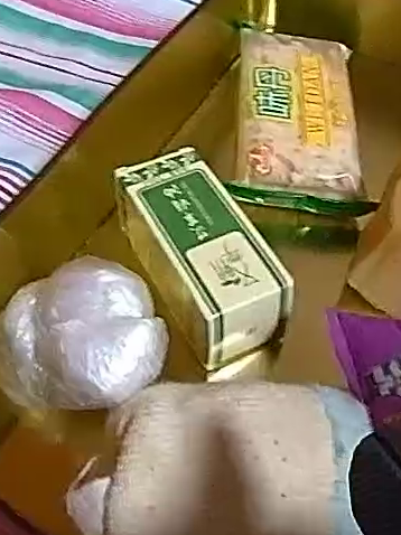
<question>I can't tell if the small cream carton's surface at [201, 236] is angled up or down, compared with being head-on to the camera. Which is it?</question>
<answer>up</answer>
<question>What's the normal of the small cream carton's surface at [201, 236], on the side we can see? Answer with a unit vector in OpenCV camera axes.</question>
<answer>(0.01, -0.61, -0.79)</answer>
